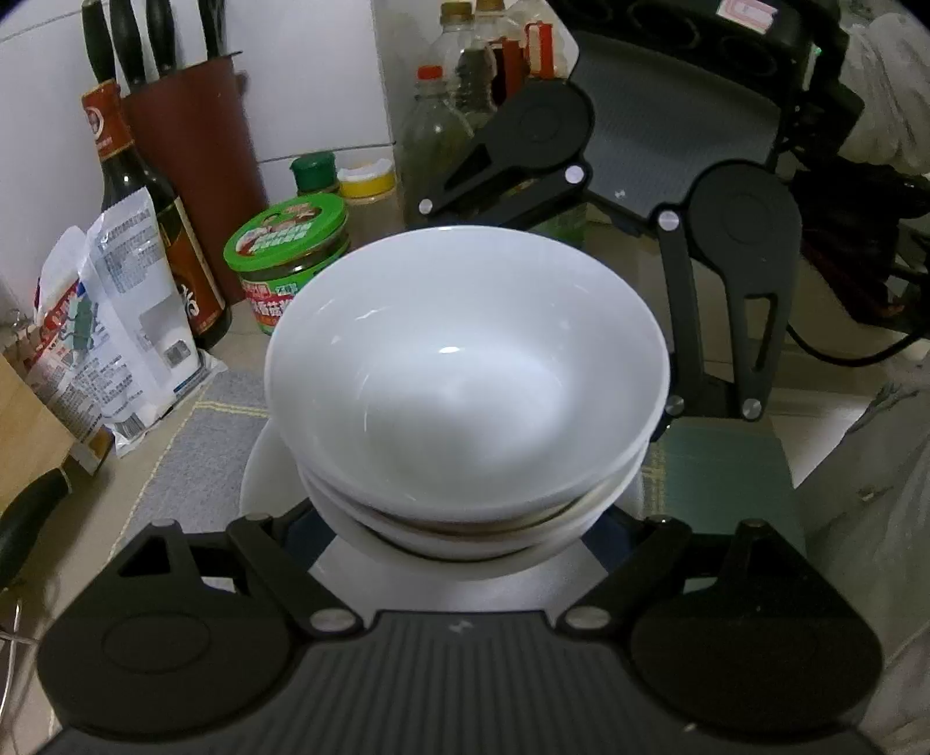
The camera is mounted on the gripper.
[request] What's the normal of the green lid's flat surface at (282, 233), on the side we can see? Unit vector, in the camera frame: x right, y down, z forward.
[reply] [-0.13, -0.65, -0.75]
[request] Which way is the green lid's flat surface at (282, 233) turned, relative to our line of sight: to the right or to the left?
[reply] left
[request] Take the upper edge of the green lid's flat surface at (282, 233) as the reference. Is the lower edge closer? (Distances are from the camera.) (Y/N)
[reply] Y
